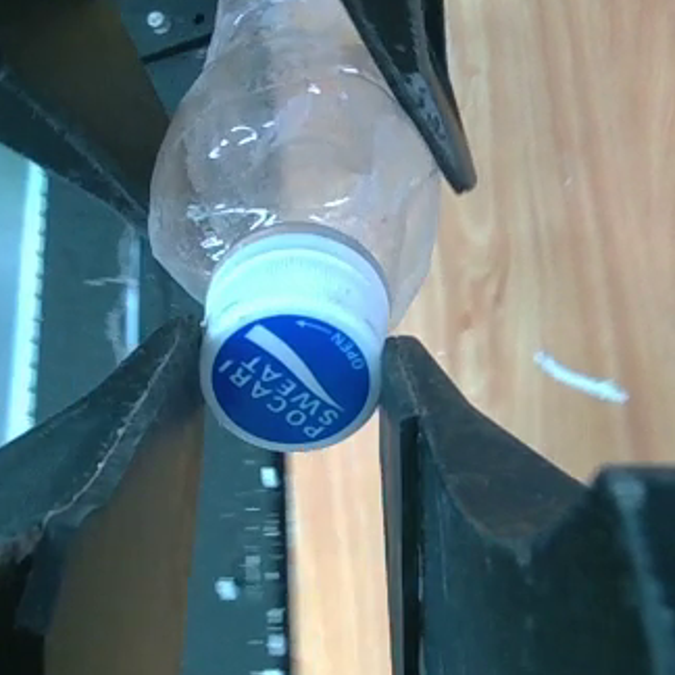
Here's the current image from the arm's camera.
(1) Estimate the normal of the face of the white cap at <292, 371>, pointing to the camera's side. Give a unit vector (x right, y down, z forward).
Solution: [-0.01, 0.52, -0.85]
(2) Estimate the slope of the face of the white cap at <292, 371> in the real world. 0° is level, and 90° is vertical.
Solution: 50 degrees.
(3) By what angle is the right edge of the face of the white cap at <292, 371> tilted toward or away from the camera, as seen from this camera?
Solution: Toward the camera by 4 degrees.
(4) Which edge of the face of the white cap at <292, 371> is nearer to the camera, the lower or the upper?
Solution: The upper edge.
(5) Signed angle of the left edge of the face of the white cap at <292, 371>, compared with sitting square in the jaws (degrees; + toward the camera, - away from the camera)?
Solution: -1
